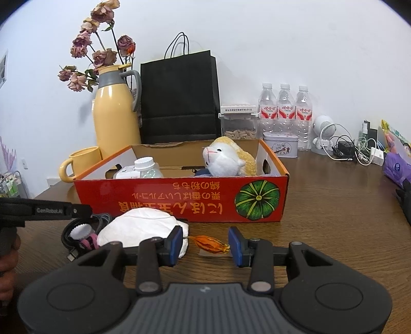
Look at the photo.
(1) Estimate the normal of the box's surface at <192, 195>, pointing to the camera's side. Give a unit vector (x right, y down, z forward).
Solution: (-0.11, 0.38, -0.92)
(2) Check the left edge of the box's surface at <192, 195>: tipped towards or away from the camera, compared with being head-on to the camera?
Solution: away
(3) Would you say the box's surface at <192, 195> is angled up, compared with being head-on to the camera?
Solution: no
